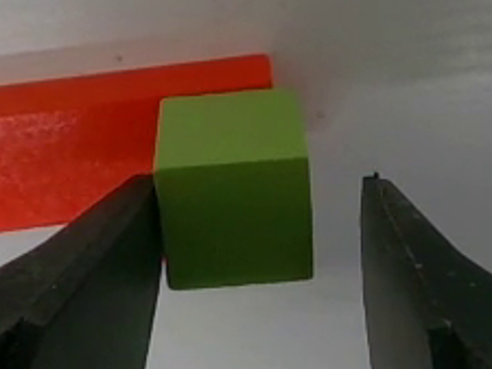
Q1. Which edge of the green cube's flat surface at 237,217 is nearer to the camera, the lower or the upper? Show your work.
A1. Normal (right, down, forward): [0.07, 0.46, -0.89]
Result: the upper edge

